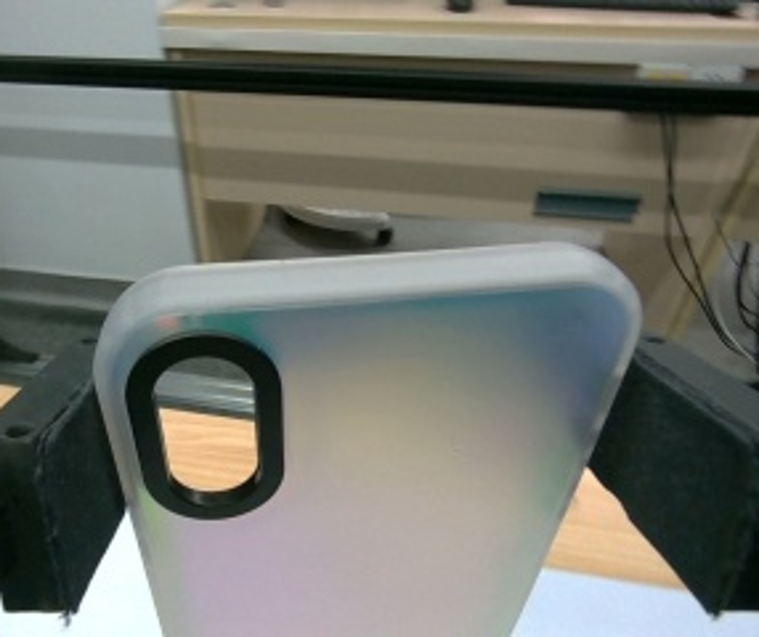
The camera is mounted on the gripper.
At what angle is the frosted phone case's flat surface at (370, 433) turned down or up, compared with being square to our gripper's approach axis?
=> down by 13 degrees
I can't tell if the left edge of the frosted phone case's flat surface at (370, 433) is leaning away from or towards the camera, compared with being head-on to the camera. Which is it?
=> towards
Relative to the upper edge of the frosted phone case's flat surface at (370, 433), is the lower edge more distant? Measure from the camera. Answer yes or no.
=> yes
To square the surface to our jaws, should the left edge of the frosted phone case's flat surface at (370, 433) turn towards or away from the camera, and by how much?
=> turn it away from the camera by 7 degrees
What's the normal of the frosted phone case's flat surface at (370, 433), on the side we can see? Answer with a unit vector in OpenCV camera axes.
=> (0.22, 0.51, -0.83)
